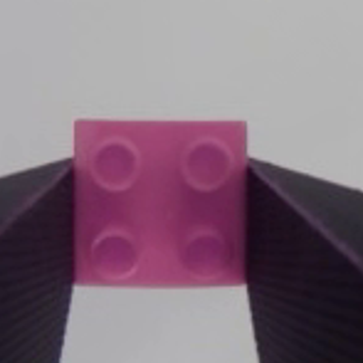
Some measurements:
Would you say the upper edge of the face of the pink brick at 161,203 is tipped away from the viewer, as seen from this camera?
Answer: No.
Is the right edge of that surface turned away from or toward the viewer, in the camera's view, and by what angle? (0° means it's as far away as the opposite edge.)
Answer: 0°.
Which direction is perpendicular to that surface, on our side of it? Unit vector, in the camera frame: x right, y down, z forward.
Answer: x=0.03, y=0.13, z=-0.99
